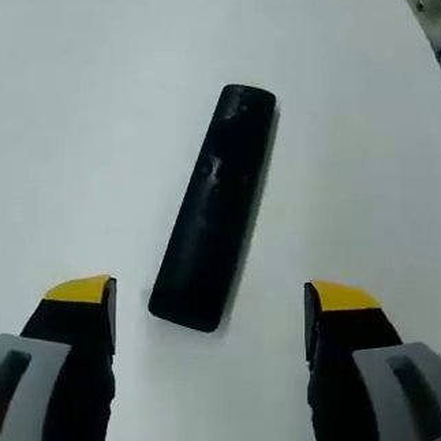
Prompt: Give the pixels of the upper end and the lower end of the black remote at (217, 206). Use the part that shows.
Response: (252, 87) and (179, 324)

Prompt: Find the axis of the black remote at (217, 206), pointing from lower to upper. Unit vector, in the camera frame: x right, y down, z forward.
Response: [0.28, -0.94, 0.20]

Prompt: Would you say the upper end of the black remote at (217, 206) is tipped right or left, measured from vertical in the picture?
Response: right

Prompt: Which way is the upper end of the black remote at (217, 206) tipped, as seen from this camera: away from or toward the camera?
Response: away from the camera

